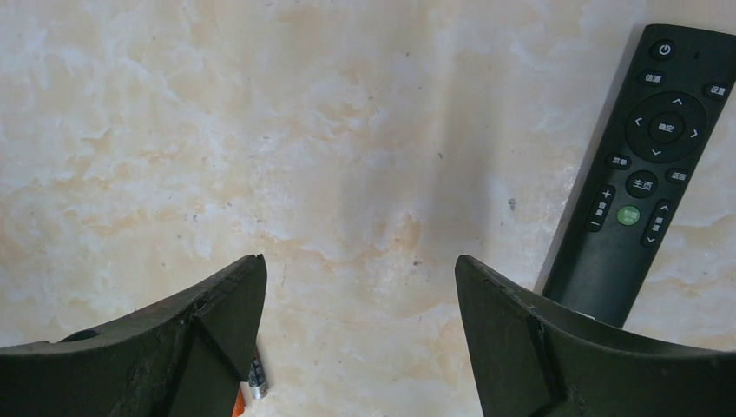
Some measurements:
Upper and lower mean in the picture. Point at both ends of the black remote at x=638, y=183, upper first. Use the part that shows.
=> x=708, y=25 and x=582, y=314
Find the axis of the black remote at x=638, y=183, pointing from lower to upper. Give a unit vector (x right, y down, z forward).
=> x=0.24, y=-0.94, z=-0.24
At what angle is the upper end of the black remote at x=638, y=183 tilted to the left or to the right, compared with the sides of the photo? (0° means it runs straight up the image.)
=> 23 degrees right
